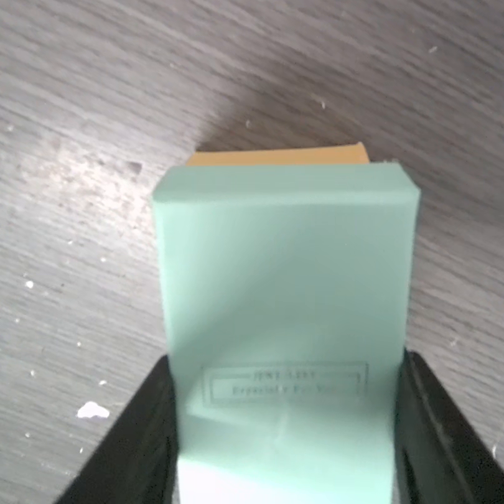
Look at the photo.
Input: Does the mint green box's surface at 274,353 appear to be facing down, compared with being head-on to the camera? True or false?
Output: true
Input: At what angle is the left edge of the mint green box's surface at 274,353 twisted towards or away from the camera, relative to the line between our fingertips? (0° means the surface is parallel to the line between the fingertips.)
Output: 0 degrees
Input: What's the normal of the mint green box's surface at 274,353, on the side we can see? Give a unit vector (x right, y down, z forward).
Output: (-0.10, 0.46, -0.88)
